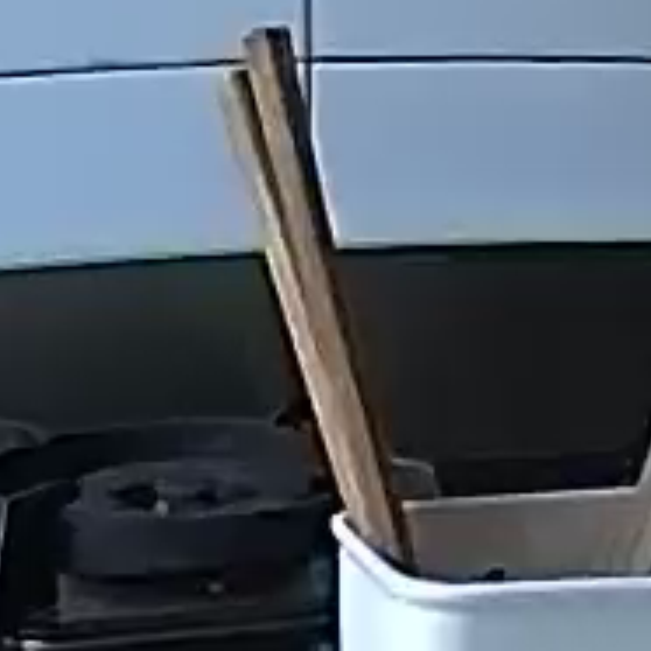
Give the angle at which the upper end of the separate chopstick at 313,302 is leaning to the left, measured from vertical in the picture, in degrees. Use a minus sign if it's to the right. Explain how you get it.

Ends: upper 241,32; lower 383,574
Result: 15

